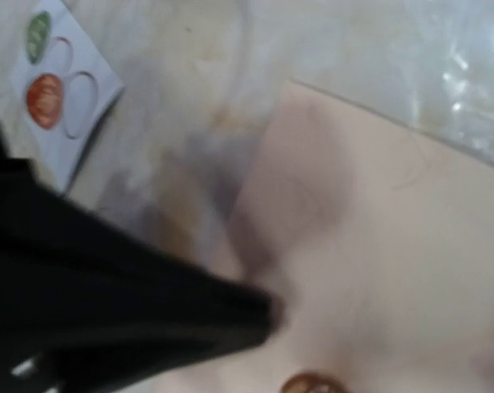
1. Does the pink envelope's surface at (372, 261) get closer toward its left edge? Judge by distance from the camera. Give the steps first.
Normal (right, down, forward): (-0.59, -0.04, -0.80)
Result: no
